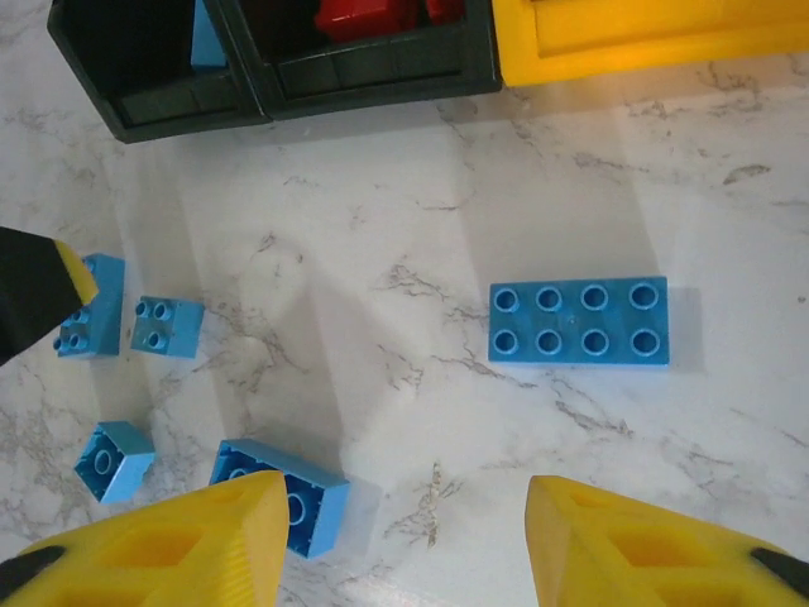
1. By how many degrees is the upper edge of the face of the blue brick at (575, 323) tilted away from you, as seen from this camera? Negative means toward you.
9
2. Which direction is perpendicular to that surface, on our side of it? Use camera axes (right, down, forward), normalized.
x=-0.44, y=-0.19, z=-0.88
